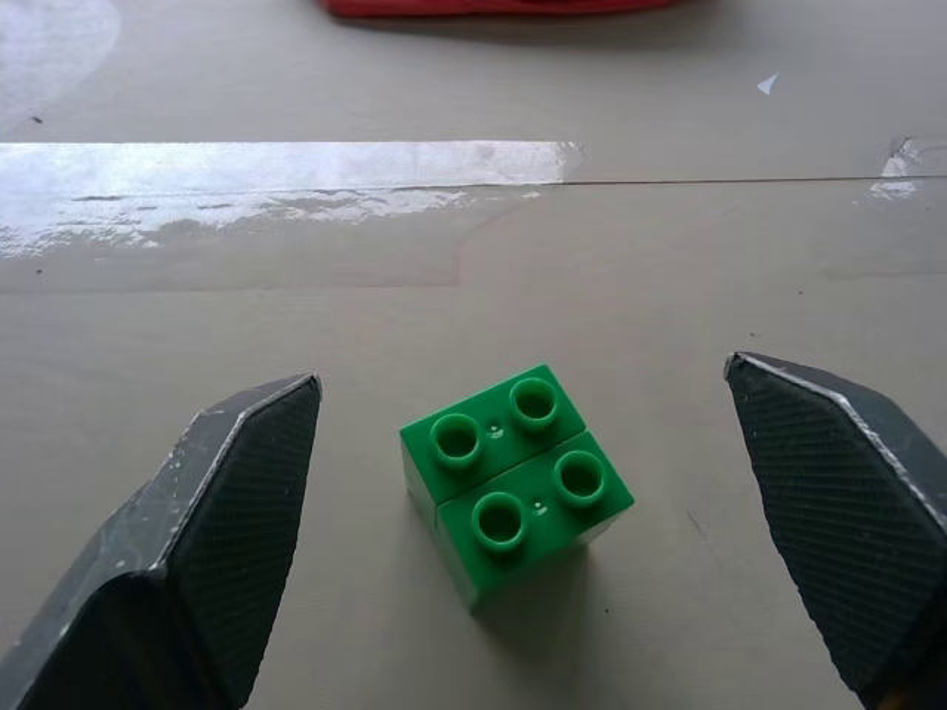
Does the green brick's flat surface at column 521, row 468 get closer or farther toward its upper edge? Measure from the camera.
Farther.
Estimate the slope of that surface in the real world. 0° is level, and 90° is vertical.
3°.
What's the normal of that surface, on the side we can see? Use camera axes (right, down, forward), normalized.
(0.03, -0.48, -0.87)
